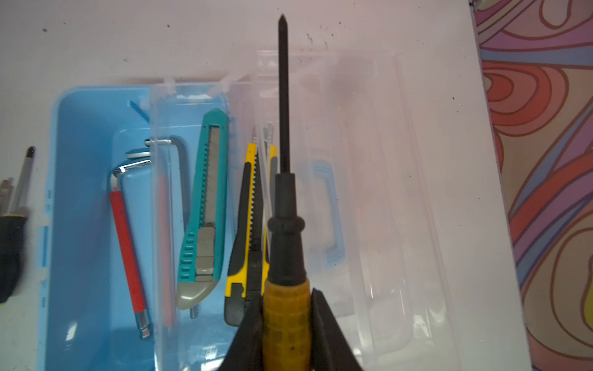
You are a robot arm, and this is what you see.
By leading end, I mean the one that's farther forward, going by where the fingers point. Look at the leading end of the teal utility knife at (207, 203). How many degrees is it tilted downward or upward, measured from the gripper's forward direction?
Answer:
up by 49 degrees
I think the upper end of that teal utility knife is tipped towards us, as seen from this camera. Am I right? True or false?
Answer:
false
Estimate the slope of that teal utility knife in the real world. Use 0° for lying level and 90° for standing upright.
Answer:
4 degrees
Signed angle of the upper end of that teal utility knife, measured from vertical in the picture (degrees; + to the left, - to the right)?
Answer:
-6
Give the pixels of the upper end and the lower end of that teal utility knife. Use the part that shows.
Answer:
(216, 108) and (197, 308)
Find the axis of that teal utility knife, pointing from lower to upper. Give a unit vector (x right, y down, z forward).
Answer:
x=0.00, y=-0.97, z=0.24
